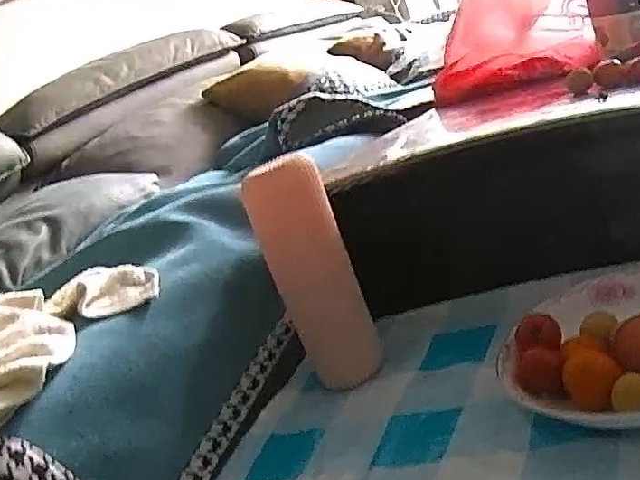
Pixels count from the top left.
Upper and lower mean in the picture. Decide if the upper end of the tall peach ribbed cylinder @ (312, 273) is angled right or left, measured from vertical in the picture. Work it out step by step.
Ends: upper (271, 161); lower (357, 384)
Result: left
